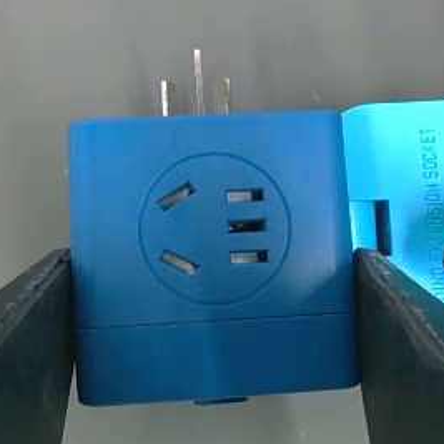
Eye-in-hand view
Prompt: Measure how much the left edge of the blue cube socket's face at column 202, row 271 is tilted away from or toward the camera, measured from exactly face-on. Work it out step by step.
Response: Normal (right, down, forward): (0.06, -0.10, -0.99)
Result: toward the camera by 2°

